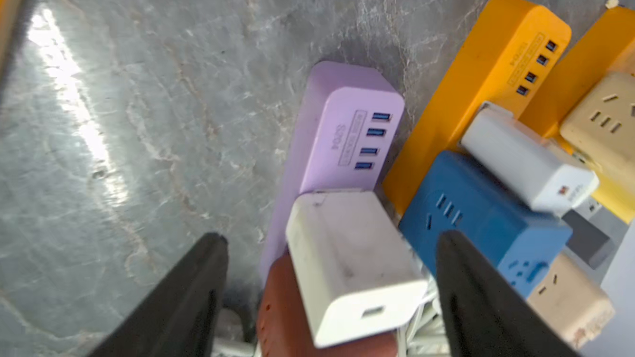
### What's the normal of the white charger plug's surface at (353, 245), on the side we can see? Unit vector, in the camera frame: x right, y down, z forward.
(0.25, -0.70, -0.66)

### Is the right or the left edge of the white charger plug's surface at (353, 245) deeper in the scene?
right

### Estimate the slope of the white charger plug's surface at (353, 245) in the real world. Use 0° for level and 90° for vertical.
85 degrees

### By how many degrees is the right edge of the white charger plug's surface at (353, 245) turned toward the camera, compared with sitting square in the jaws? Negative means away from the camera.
-16

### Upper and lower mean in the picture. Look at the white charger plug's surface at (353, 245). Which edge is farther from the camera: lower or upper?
upper

